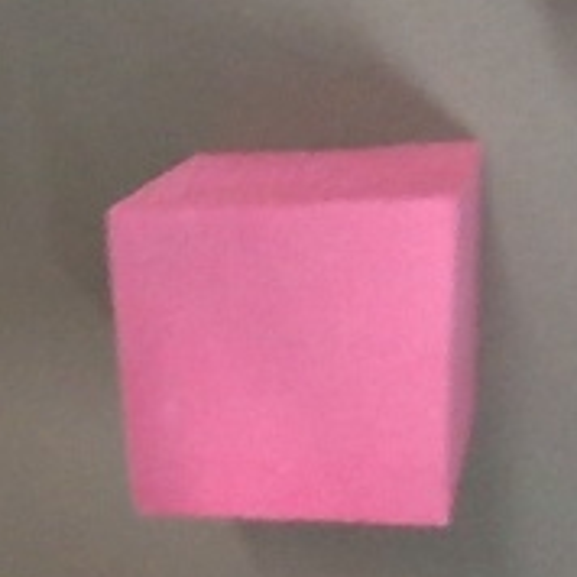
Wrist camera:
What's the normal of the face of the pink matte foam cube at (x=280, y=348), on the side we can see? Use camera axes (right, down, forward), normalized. (-0.18, 0.25, -0.95)
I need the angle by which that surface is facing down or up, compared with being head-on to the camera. 17 degrees down
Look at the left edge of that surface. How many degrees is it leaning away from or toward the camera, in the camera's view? 11 degrees away
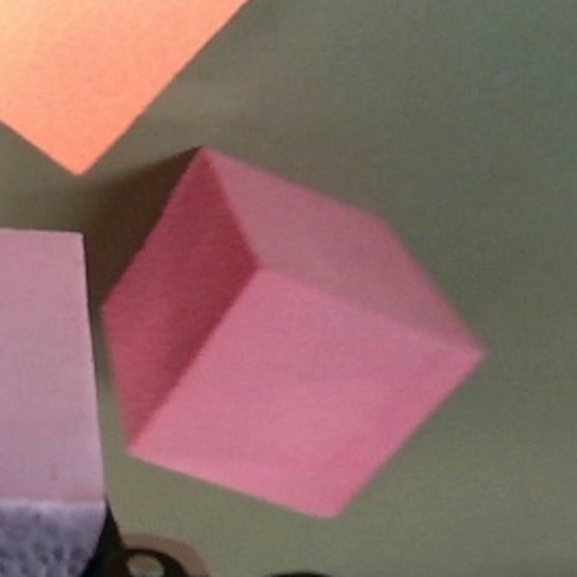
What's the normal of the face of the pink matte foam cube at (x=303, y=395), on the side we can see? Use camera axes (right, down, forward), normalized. (0.27, 0.57, -0.77)
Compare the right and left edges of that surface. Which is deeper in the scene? right
